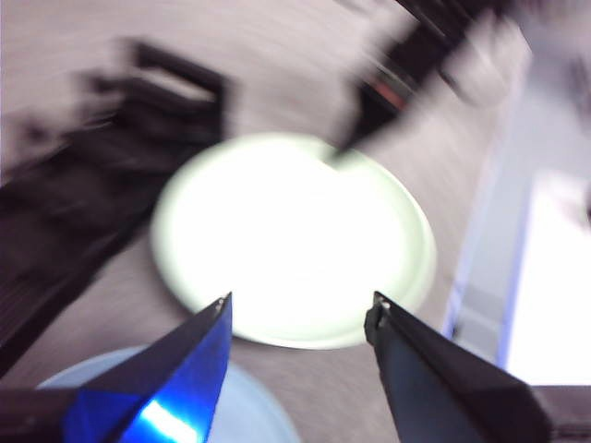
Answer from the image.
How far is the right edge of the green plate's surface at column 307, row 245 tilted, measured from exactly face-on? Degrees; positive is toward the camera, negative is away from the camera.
-11
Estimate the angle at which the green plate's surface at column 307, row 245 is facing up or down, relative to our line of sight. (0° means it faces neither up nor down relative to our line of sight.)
up by 33°
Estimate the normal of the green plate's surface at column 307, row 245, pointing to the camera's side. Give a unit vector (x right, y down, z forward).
[0.14, -0.58, -0.80]
